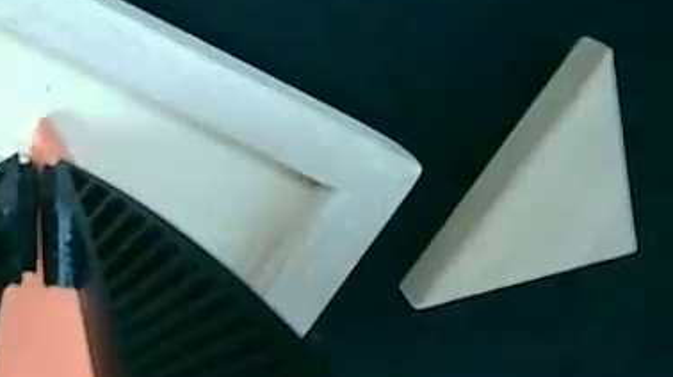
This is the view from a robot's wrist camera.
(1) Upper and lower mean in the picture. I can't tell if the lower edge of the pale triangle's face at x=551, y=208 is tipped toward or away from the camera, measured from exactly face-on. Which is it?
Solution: away
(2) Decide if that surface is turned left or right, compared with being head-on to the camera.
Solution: right
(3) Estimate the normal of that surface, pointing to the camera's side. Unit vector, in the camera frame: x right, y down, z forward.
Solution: (0.22, 0.41, -0.89)
